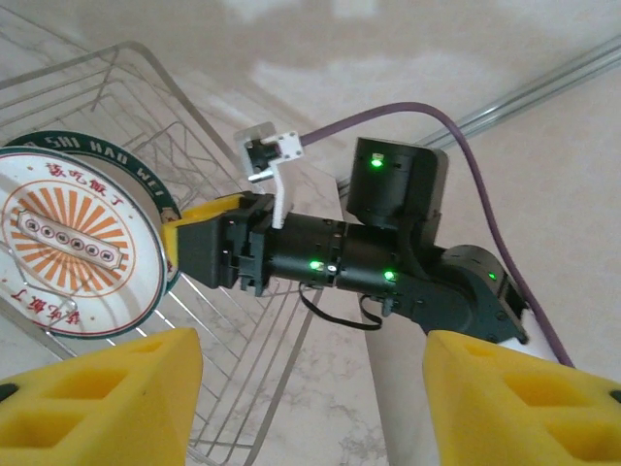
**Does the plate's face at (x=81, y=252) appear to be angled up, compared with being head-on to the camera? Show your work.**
Normal (right, down, forward): x=-0.05, y=0.43, z=-0.90
Result: no

